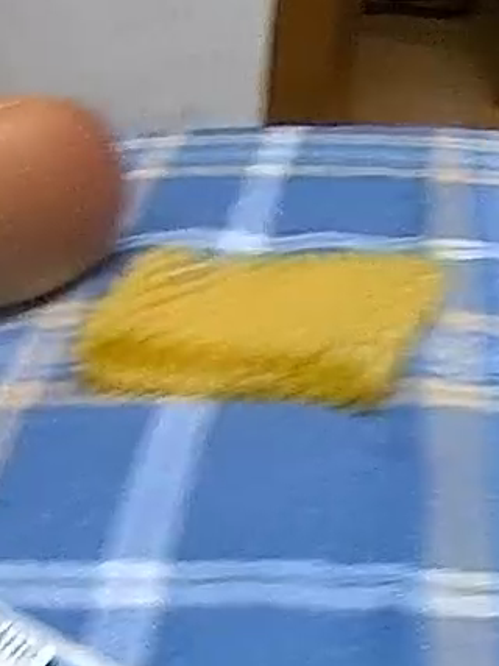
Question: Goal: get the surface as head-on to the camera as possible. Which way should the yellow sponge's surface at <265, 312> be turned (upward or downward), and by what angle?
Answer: turn it 57° down

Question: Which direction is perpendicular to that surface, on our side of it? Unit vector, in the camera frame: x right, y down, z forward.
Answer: (-0.05, -0.83, -0.56)

